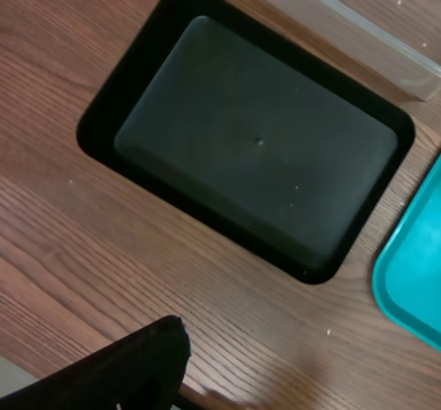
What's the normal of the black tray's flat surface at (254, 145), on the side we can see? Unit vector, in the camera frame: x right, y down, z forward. [-0.30, -0.04, -0.95]
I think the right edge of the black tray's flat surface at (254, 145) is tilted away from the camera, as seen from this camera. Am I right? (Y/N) N
